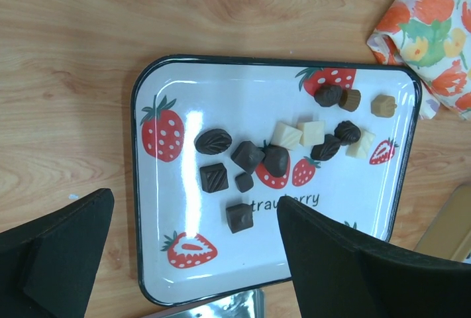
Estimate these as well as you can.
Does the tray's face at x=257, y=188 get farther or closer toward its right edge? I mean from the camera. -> farther
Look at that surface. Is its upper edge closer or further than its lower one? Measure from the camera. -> closer
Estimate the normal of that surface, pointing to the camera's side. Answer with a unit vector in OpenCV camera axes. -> (0.43, 0.26, -0.87)
